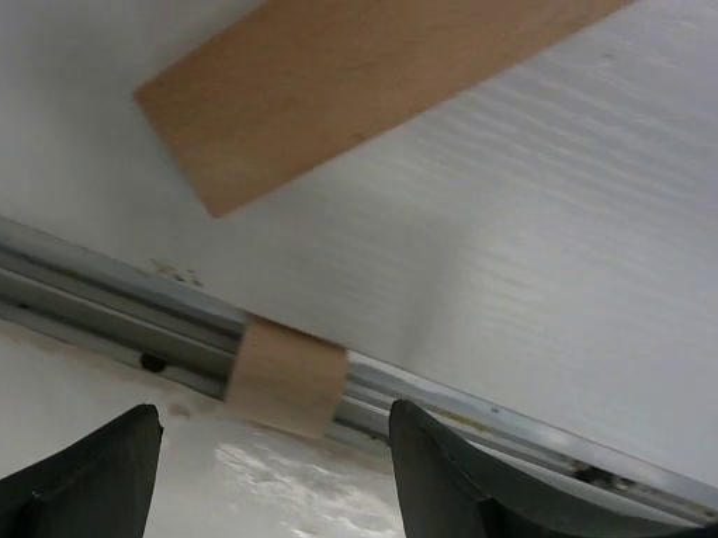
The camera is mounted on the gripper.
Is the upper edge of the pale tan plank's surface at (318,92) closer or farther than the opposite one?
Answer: Closer
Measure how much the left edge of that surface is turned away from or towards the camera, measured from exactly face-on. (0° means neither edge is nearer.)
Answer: 5 degrees away
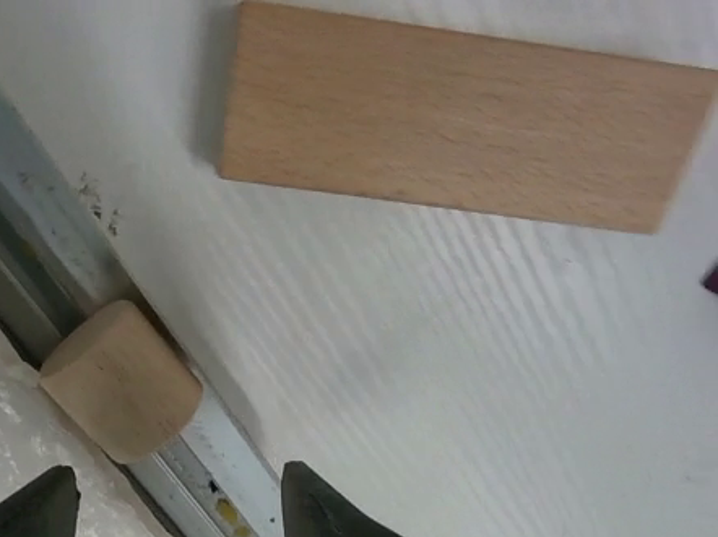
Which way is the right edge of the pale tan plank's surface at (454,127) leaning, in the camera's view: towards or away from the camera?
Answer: Away
